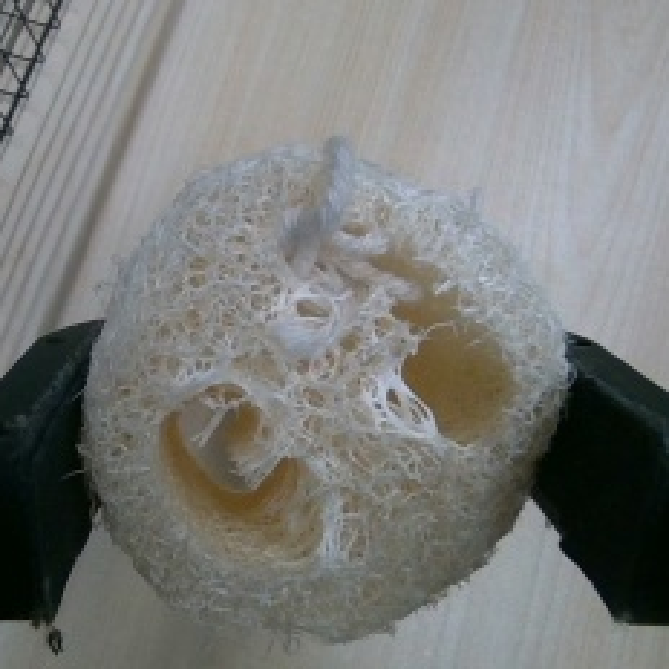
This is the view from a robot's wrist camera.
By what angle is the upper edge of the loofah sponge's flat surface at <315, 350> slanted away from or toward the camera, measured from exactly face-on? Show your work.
Normal (right, down, forward): x=0.23, y=0.01, z=-0.97
Result: 2 degrees toward
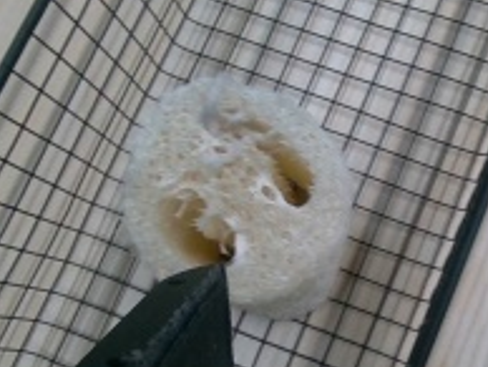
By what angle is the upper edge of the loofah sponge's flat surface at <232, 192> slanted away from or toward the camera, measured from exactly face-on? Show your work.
Normal (right, down, forward): x=-0.17, y=-0.04, z=-0.98
Result: 2 degrees away
